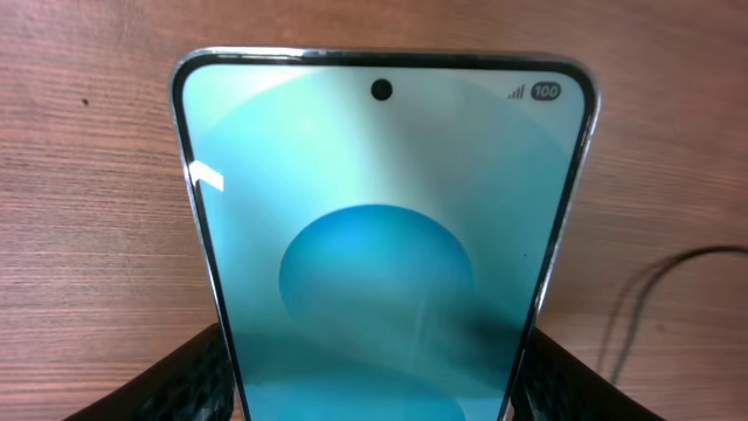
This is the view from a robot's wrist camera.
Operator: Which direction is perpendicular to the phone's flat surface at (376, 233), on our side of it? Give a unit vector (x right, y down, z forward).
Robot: x=-0.02, y=0.43, z=-0.90
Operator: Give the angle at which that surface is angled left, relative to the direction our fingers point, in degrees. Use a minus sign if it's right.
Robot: 1
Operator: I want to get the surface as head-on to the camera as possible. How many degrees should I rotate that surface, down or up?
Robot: Turn it 29° up
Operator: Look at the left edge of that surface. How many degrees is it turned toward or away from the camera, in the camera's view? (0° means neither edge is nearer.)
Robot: 1° away
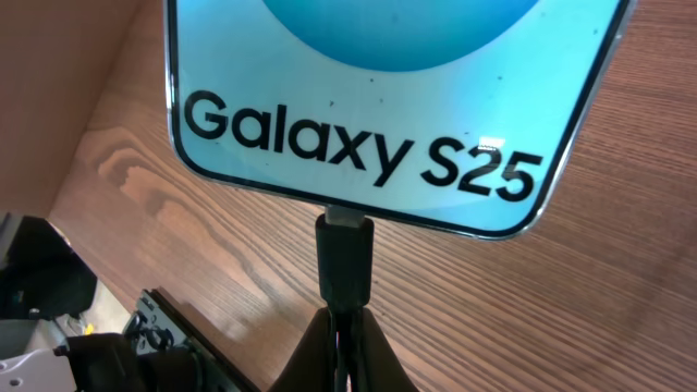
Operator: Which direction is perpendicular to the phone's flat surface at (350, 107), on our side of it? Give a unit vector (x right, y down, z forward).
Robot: x=-0.14, y=0.35, z=-0.92
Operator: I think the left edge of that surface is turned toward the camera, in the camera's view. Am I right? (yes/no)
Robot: No
